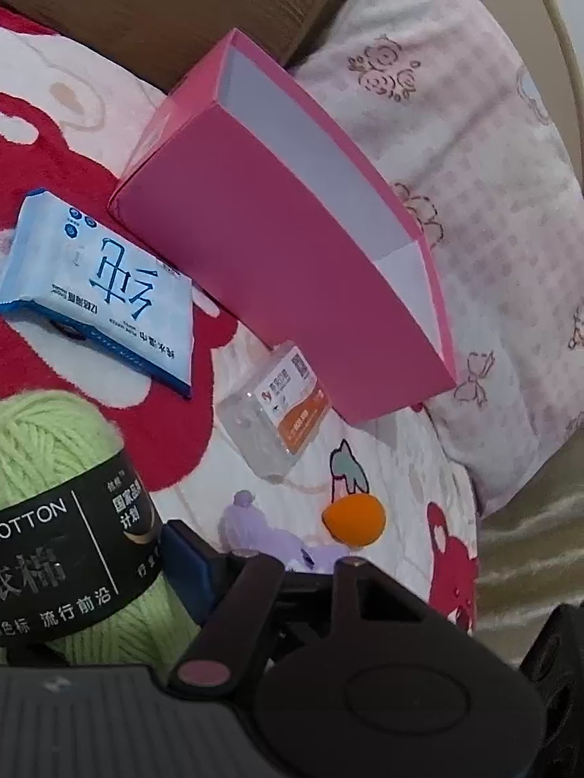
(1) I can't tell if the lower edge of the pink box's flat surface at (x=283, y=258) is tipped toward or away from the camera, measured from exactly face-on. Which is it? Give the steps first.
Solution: Normal (right, down, forward): (-0.08, 0.78, -0.62)
Result: Away
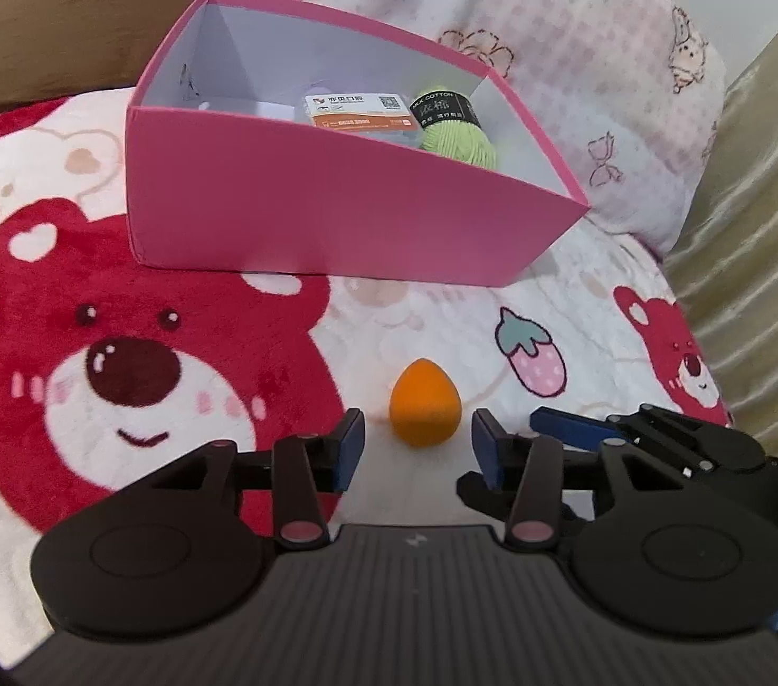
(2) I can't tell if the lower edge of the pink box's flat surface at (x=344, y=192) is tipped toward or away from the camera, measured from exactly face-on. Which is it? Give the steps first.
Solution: Normal (right, down, forward): (0.21, 0.90, -0.37)
Result: Away
